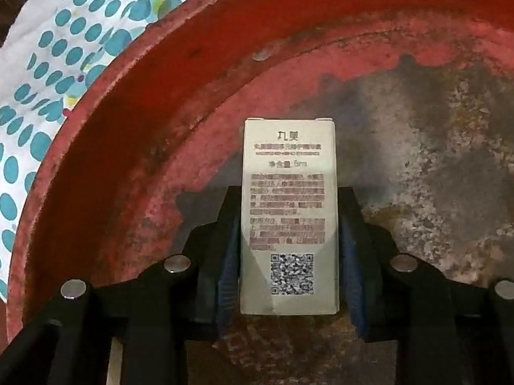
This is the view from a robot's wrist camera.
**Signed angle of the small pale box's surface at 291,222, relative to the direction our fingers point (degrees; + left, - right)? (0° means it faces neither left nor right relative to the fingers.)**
0

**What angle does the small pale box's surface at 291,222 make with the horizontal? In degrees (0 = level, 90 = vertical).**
2°

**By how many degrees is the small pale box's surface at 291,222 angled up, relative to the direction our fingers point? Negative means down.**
38

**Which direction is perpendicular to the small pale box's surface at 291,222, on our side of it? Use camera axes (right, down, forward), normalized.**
(-0.08, -0.15, -0.99)

